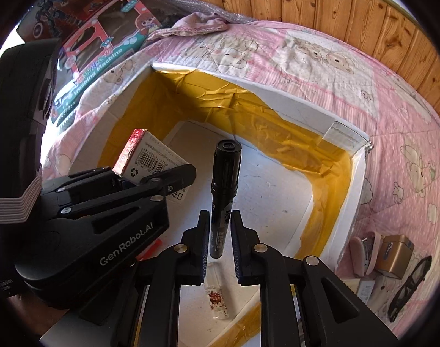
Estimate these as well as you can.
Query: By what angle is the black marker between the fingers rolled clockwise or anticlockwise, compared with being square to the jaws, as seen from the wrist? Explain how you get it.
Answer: Ends: lower (215, 258); upper (229, 139)
Axis, upper to lower (right, down, forward): (-0.07, 0.79, 0.61)
Fingers: (-0.01, -0.27, 0.96)
Result: clockwise by 3 degrees
